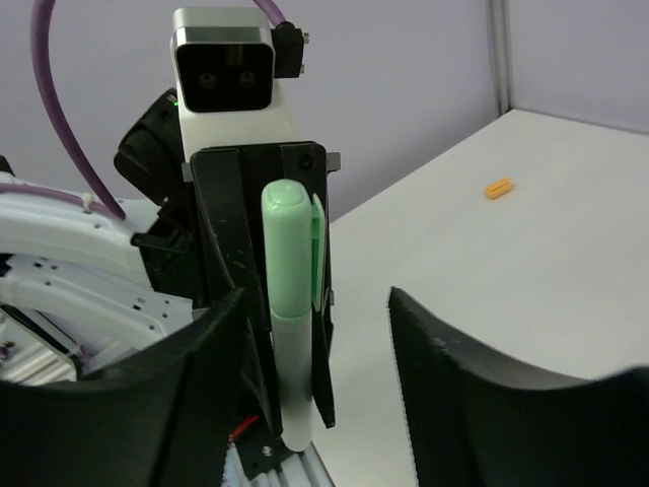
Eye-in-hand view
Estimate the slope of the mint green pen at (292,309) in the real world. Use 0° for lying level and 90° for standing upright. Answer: 67°
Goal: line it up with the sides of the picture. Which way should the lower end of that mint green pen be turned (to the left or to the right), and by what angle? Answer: turn it left by 2°
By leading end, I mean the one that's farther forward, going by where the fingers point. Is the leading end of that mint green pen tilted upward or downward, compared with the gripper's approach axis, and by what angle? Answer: up by 68°
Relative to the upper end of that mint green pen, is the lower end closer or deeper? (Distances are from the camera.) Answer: deeper
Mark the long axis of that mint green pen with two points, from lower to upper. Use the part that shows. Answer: (296,451) and (288,179)
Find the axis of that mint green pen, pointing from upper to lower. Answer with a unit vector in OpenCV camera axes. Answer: [-0.01, 0.89, 0.46]
